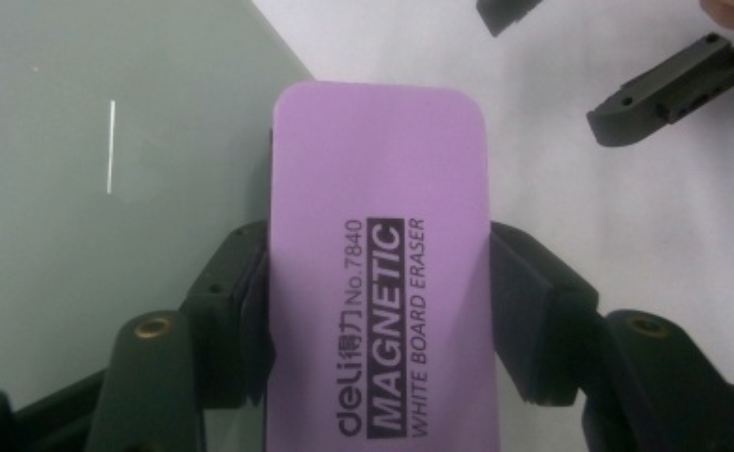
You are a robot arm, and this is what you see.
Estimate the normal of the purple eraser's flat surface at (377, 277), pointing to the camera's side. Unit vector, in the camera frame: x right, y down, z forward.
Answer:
(0.19, -0.14, -0.97)
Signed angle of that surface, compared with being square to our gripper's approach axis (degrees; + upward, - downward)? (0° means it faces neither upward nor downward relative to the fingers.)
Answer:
26
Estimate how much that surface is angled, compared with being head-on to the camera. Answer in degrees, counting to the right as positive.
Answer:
13
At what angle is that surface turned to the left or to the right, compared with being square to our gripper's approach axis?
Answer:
to the right by 7°
